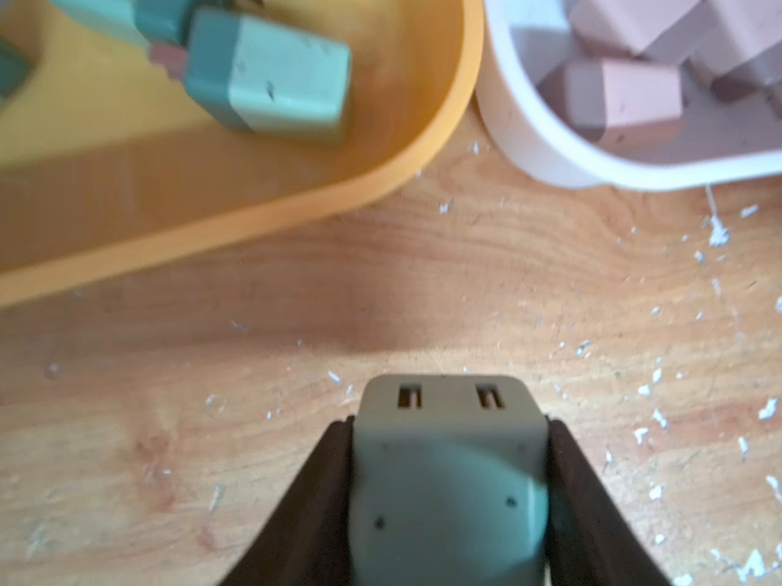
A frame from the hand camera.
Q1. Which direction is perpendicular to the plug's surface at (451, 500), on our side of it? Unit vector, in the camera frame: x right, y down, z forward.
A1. [-0.06, 0.08, -0.99]

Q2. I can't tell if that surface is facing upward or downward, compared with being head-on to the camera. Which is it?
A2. Down

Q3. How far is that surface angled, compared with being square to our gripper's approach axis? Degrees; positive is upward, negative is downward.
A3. 33

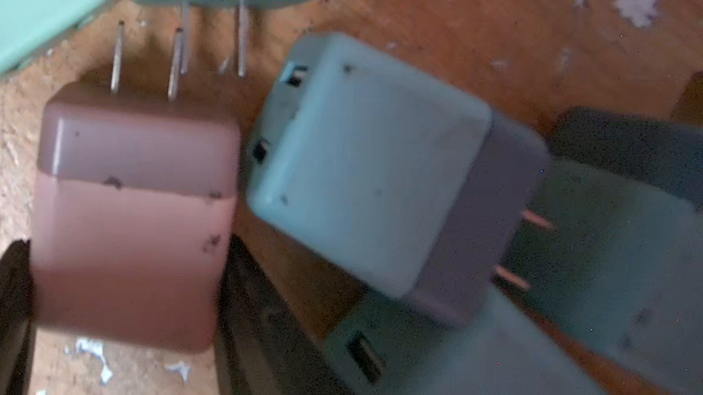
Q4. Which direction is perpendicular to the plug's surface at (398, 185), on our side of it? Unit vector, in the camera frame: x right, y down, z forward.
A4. [0.42, 0.31, -0.85]

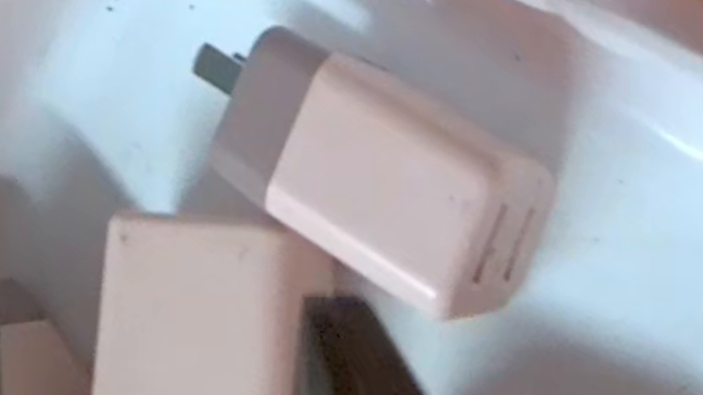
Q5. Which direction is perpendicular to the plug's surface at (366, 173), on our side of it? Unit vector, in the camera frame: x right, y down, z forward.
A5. [-0.37, 0.02, -0.93]

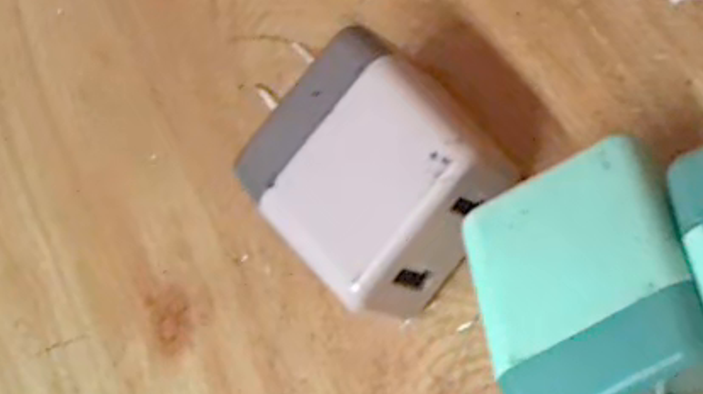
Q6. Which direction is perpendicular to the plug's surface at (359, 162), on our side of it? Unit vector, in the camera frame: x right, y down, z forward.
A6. [-0.54, -0.21, -0.82]

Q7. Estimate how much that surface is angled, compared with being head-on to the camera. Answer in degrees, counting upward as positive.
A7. 16

